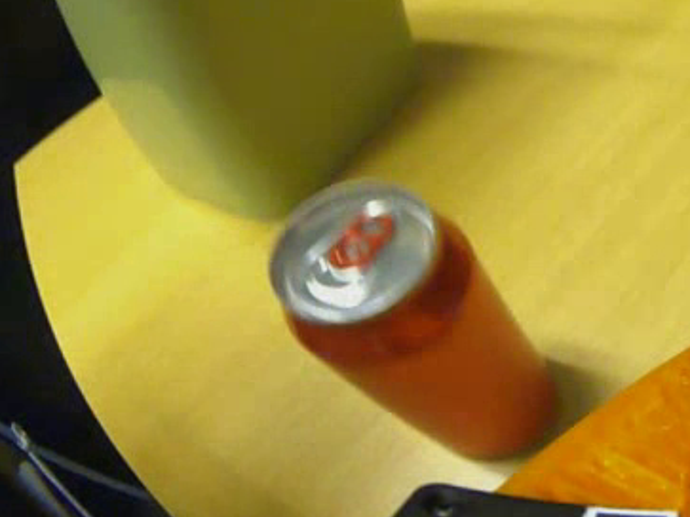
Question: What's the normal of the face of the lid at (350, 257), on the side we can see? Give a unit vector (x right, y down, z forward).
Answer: (-0.45, -0.53, -0.72)

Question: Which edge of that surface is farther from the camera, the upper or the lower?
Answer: the upper edge

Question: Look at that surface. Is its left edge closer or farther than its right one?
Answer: farther

